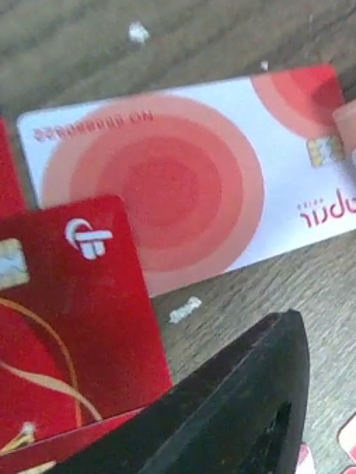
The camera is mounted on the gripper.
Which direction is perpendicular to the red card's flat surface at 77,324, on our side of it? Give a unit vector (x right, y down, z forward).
x=0.06, y=-0.02, z=-1.00
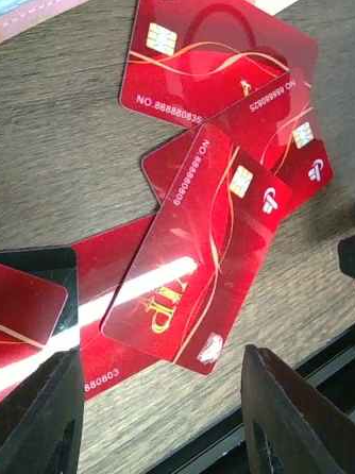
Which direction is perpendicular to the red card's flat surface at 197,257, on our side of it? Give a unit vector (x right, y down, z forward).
x=0.52, y=0.13, z=-0.84
